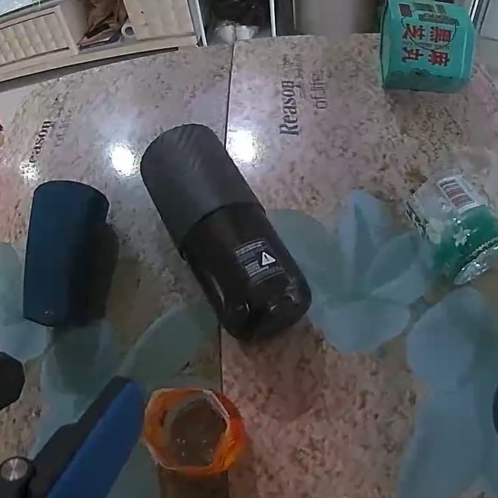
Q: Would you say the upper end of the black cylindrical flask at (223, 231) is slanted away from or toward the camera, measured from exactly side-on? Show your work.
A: Ends: upper (167, 130); lower (283, 330)
Axis, lower to upper (right, down, forward): [-0.48, -0.78, 0.40]
Result: away from the camera
